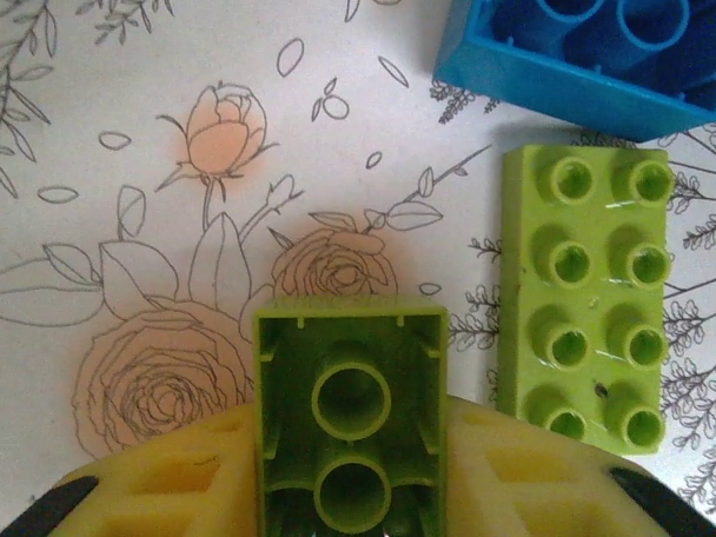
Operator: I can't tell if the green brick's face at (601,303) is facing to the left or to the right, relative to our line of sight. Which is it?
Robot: To the right.
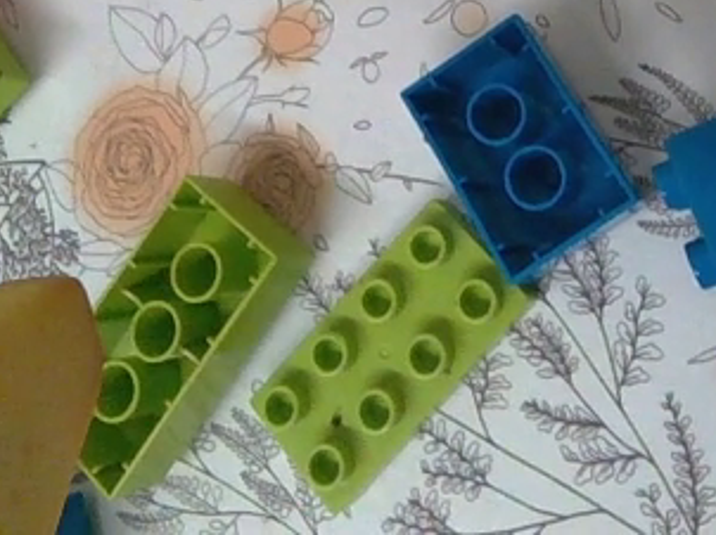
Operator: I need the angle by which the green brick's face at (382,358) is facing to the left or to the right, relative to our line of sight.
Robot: 22 degrees to the left.
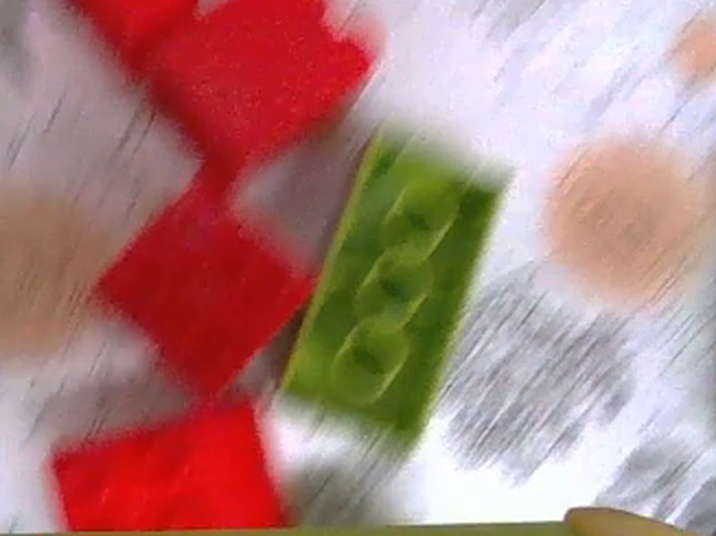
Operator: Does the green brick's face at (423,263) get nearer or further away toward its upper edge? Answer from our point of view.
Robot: Further away.
